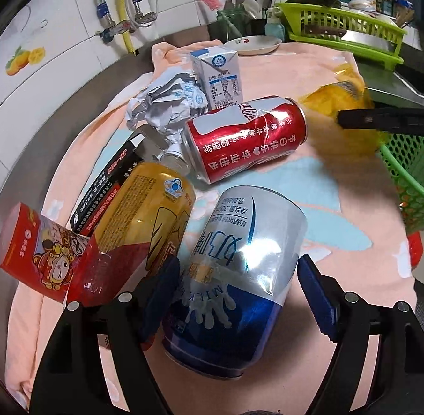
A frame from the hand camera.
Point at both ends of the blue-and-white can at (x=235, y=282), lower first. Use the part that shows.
(x=199, y=372) and (x=267, y=188)
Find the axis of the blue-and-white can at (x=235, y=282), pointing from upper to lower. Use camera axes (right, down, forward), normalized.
x=-0.39, y=0.84, z=-0.37
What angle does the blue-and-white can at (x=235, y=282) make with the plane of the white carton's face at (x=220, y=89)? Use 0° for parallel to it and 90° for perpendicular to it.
45°
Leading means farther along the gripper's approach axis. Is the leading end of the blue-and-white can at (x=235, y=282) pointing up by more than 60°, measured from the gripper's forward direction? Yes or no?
no
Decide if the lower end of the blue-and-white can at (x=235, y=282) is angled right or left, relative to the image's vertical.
left
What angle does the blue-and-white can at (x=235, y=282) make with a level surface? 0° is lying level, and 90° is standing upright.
2°
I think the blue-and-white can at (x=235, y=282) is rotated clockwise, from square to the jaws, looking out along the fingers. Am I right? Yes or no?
yes
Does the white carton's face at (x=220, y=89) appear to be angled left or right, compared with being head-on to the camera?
right
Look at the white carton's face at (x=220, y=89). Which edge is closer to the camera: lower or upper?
the upper edge
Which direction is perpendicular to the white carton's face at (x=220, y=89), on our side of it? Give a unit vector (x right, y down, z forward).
x=0.34, y=0.73, z=-0.60
